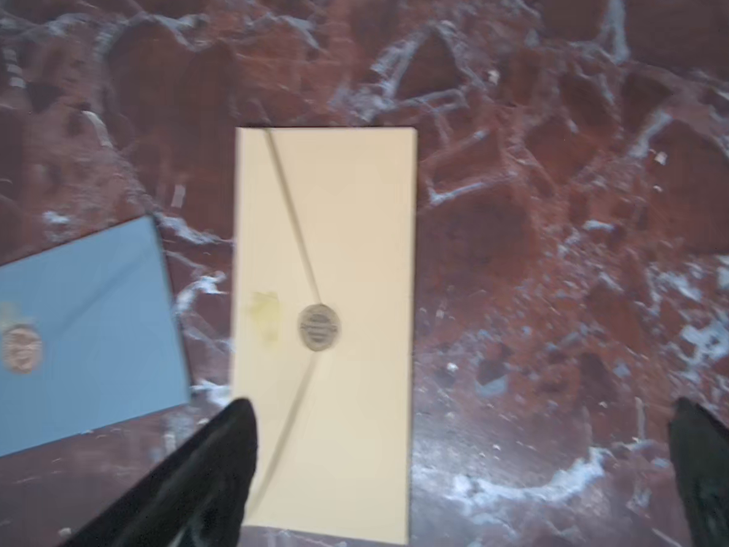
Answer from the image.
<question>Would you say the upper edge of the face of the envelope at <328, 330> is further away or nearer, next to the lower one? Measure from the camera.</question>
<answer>Nearer</answer>
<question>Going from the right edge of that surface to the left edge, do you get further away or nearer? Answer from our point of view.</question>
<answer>Further away</answer>
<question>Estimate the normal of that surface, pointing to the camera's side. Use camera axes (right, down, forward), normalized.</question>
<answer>x=-0.33, y=0.14, z=-0.93</answer>
